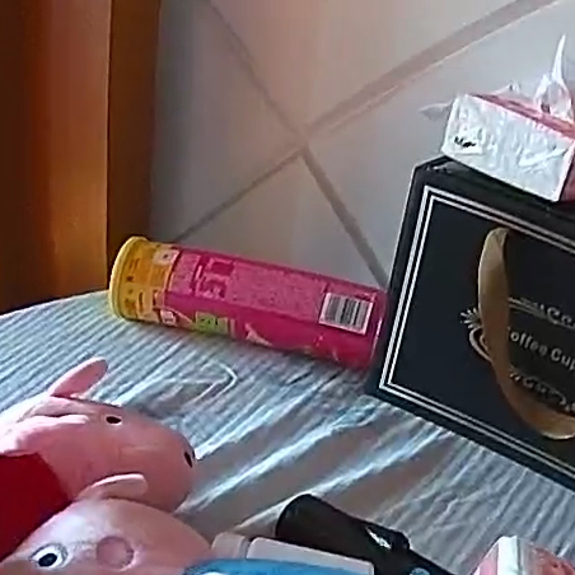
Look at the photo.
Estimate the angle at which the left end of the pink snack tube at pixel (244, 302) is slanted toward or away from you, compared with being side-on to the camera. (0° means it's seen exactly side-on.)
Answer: 10° away
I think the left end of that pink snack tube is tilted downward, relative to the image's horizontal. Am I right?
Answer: No
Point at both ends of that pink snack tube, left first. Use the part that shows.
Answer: (110, 273) and (376, 338)
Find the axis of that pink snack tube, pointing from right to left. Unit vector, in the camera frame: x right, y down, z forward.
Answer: x=-0.96, y=-0.26, z=0.13
